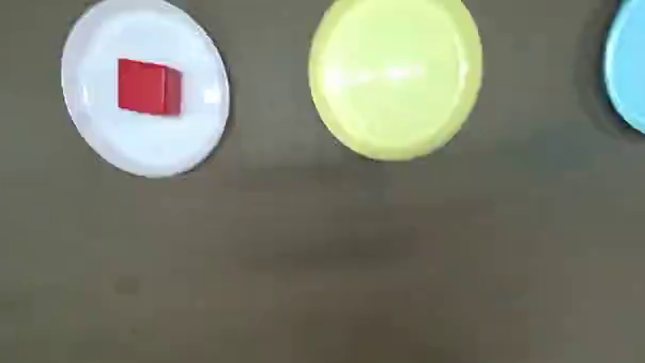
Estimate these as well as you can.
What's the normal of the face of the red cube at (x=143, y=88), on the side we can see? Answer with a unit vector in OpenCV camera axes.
(-0.01, 0.13, -0.99)
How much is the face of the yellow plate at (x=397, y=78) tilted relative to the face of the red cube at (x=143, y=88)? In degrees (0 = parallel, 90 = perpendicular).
2 deg
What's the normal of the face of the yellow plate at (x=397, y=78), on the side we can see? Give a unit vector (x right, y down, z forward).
(-0.03, 0.10, -0.99)
